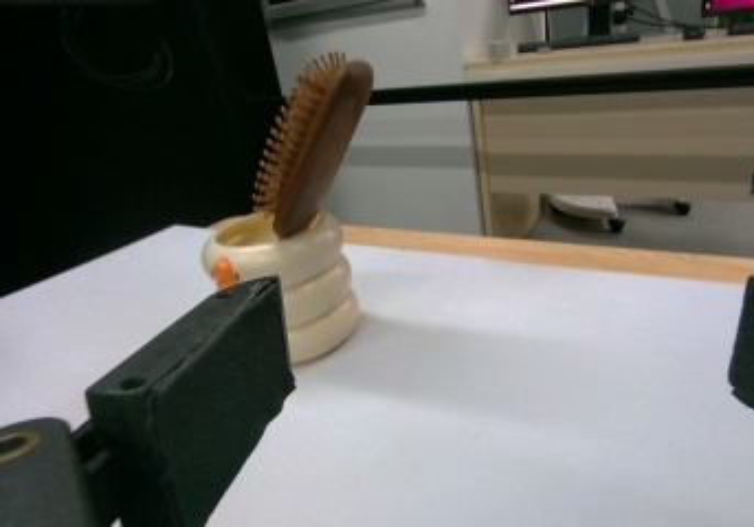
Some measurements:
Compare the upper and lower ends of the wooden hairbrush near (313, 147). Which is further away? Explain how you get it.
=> Ends: lower (274, 235); upper (354, 55)
Axis, upper to lower (right, down, forward): [-0.43, 0.78, 0.45]
Result: lower
